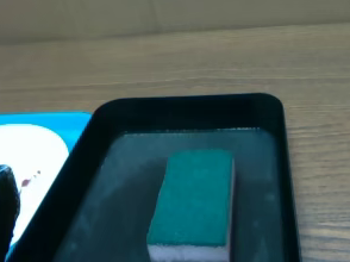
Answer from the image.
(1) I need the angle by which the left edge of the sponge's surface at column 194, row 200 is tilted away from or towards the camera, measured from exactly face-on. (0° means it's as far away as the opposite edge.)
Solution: Away by 11°.
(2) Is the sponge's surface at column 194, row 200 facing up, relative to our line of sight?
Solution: Yes.
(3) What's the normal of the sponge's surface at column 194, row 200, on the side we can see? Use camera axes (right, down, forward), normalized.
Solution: x=-0.17, y=-0.78, z=-0.60
